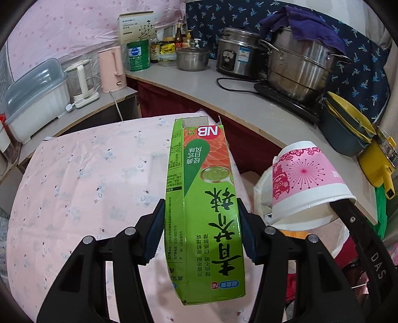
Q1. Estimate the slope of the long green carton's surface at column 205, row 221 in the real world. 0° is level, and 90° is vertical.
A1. 14 degrees

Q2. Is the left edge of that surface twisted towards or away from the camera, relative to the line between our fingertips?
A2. away

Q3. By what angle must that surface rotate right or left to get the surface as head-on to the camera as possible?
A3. turn it 6 degrees right

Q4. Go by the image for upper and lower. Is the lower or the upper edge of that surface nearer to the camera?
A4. lower

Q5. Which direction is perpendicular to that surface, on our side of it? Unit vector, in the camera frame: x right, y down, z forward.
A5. (-0.14, -0.52, -0.84)

